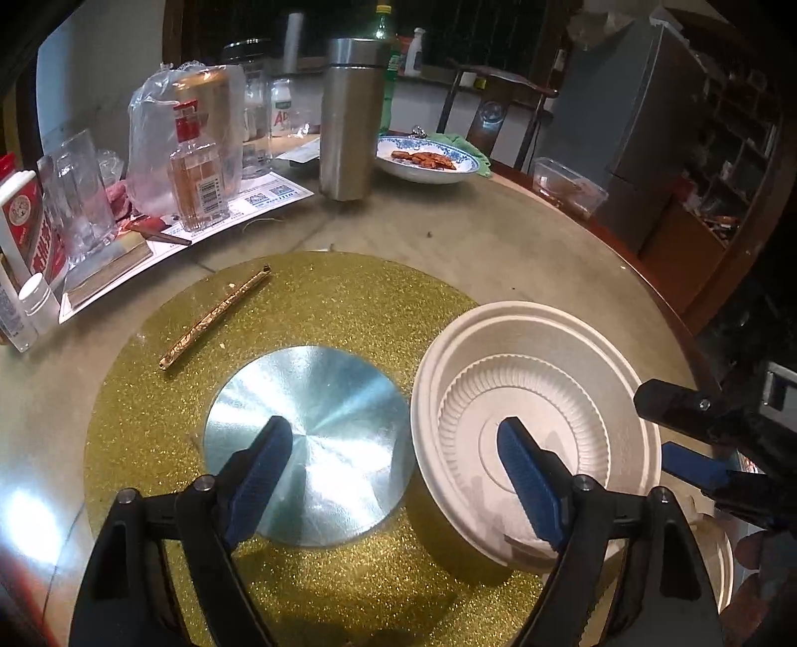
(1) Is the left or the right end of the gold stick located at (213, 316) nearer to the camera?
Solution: The left end
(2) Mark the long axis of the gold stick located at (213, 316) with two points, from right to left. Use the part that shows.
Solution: (270, 268) and (160, 367)
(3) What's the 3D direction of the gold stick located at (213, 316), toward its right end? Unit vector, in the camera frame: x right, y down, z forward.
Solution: x=0.44, y=-0.62, z=0.65
